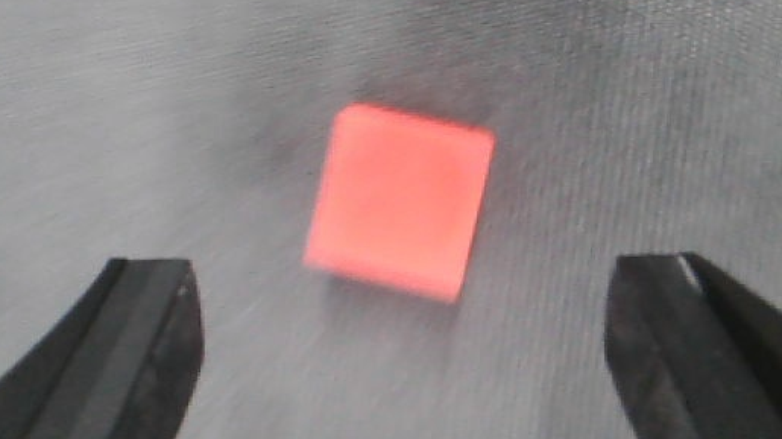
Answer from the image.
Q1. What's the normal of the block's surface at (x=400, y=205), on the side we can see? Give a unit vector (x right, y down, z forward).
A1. x=-0.13, y=0.10, z=-0.99

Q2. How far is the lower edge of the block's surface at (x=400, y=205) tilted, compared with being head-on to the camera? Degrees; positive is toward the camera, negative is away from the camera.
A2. -5

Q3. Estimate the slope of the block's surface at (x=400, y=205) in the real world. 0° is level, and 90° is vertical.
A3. 6 deg

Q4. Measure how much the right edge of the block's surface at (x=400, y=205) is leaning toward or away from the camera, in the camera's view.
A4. Toward by 7 deg

